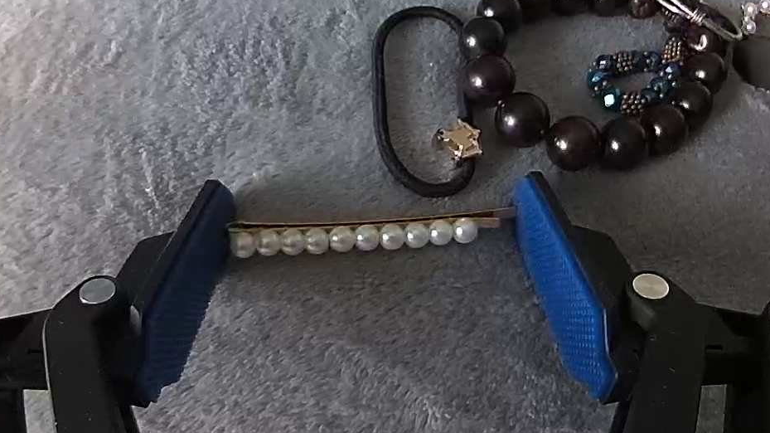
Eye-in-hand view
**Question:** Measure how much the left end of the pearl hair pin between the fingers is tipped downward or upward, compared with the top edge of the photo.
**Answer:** 4° downward.

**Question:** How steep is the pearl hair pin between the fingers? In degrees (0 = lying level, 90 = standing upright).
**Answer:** 1°.

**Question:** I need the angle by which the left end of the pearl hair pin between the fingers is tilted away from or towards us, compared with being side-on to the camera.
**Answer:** 1° towards us.

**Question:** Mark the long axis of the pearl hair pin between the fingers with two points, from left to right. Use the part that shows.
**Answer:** (230, 242) and (514, 220)

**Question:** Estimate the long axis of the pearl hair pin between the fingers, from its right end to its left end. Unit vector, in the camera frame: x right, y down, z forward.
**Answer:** (-1.00, 0.08, -0.04)

